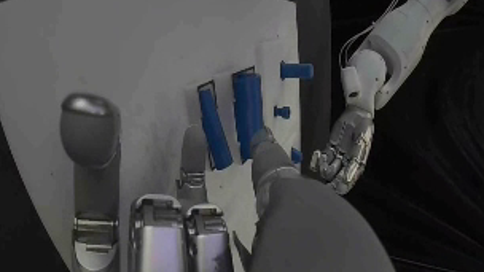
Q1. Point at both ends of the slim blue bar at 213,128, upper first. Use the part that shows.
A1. 202,88 and 225,168

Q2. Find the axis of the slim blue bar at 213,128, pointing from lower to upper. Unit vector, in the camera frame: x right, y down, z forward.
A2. (-0.29, -0.93, -0.24)

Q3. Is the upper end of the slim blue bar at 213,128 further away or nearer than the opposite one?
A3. Nearer.

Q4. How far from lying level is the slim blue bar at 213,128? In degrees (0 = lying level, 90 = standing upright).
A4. 9°.

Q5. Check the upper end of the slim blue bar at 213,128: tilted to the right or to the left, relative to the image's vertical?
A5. Left.

